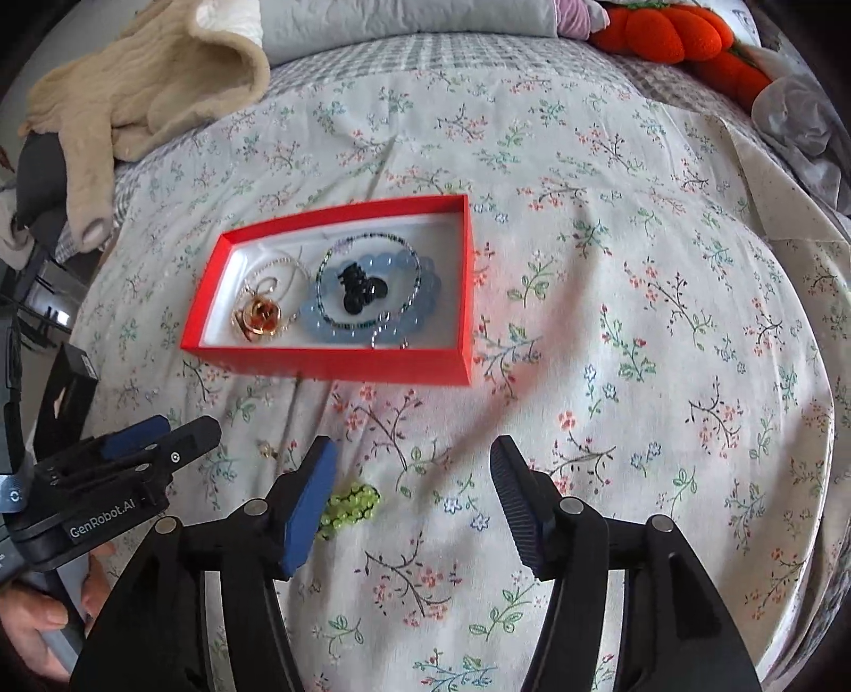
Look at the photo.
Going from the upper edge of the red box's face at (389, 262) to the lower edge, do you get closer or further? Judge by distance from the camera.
Closer.
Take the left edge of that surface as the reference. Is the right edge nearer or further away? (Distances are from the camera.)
Nearer.
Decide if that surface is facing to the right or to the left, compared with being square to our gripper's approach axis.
Left.
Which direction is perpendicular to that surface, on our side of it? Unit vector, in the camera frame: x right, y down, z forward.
[-0.23, -0.34, -0.91]
